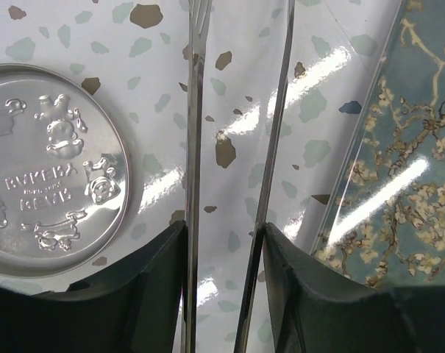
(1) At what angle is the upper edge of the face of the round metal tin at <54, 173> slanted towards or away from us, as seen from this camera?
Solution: 6 degrees towards us
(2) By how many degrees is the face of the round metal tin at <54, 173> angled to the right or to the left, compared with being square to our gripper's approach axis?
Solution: 0 degrees
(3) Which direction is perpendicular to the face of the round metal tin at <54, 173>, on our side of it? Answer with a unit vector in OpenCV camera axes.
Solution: x=-0.04, y=0.09, z=-0.99
